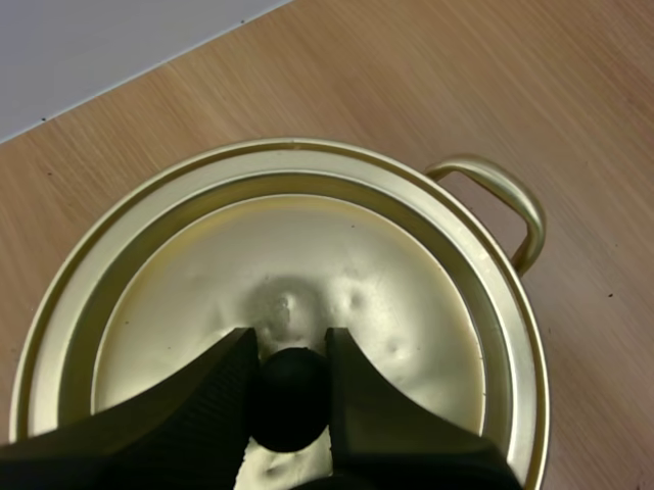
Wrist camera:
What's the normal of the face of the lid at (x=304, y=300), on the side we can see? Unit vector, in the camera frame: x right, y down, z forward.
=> [0.03, -0.14, -0.99]
